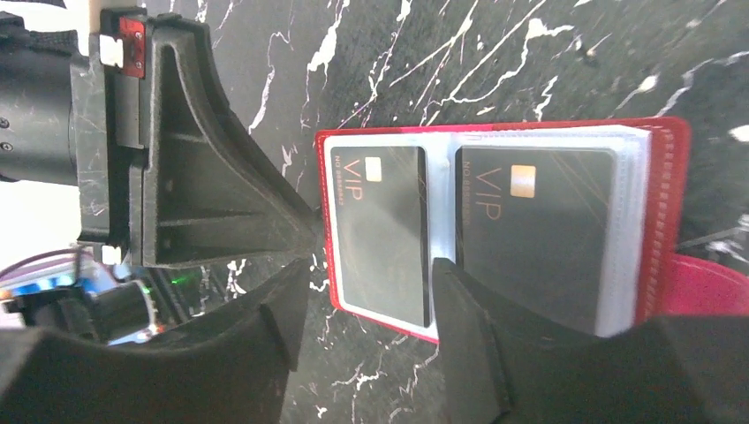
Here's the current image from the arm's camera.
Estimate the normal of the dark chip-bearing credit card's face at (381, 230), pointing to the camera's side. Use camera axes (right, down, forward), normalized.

(-0.65, 0.24, -0.73)

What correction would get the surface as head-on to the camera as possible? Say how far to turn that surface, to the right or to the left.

Turn it right by 41°.

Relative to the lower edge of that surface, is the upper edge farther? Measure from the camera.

No.

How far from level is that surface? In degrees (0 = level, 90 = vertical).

2°.

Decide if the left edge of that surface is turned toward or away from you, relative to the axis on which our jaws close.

Away.

